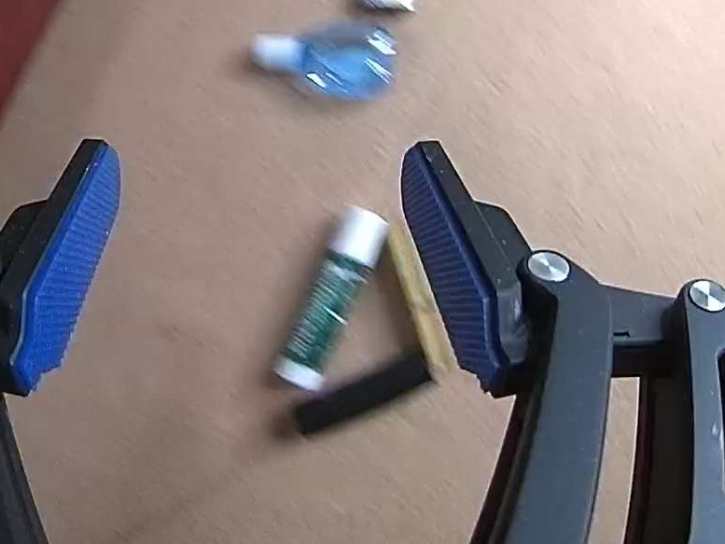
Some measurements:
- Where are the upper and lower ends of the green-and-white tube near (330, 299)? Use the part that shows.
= (371, 212) and (286, 384)
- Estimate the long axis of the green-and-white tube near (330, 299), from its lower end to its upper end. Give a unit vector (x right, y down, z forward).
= [0.40, -0.92, 0.06]
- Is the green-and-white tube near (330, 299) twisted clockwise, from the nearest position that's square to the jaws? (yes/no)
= Yes.
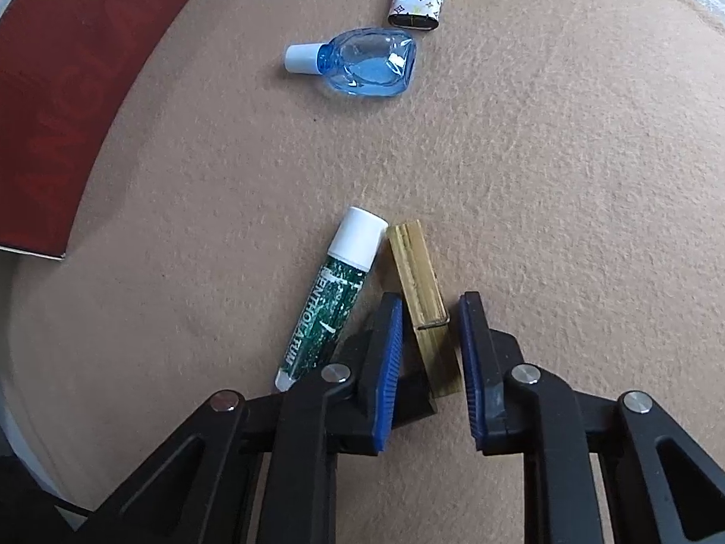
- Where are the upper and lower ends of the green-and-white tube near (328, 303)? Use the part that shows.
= (372, 214) and (286, 393)
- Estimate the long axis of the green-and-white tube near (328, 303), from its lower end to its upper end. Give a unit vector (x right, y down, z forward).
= [0.44, -0.90, -0.03]
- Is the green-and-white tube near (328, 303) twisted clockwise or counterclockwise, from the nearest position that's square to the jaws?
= Clockwise.
